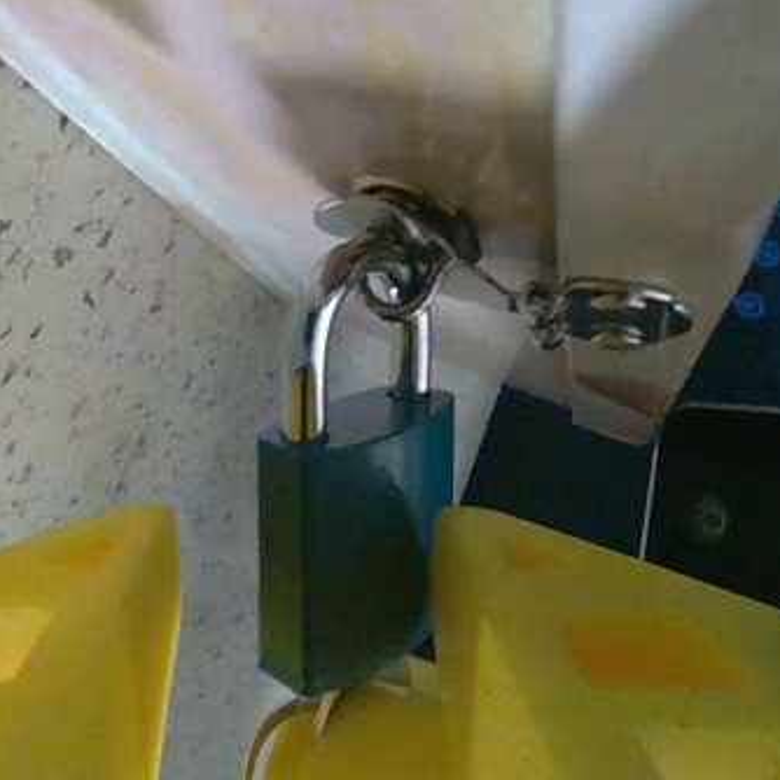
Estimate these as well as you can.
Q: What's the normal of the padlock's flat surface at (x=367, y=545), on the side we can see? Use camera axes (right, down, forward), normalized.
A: (0.62, 0.20, -0.76)
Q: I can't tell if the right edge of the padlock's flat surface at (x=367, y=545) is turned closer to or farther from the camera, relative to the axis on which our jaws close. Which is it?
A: Farther from the camera.
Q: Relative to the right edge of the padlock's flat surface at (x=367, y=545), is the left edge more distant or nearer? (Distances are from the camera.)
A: Nearer.
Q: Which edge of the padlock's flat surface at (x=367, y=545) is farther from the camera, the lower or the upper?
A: The lower edge.
